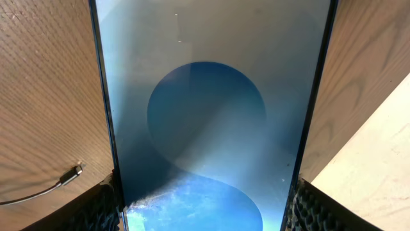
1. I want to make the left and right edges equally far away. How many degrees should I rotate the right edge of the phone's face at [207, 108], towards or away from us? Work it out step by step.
Normal (right, down, forward): [-0.04, 0.33, -0.94]
Result: Turn it away from us by 2°.
